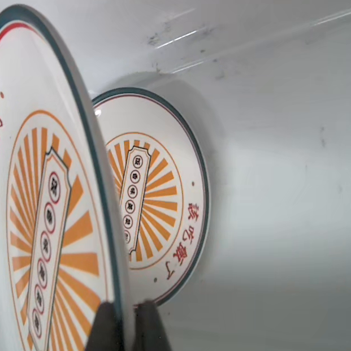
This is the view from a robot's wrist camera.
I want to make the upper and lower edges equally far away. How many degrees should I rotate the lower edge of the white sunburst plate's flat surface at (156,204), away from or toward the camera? 0°
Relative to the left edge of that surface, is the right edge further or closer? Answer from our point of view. Closer
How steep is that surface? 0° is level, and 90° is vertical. 3°
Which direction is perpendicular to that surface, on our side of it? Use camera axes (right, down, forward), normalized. [-0.56, -0.05, -0.83]
